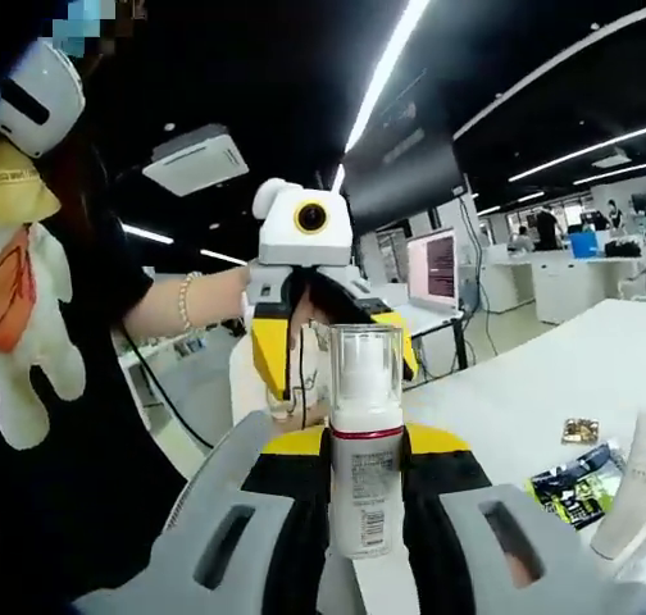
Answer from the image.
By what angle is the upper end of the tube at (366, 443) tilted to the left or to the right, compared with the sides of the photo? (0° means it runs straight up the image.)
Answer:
0 degrees
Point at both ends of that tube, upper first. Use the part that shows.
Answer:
(365, 325) and (366, 558)
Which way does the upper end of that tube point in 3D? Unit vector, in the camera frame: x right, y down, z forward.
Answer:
x=0.01, y=-1.00, z=0.06
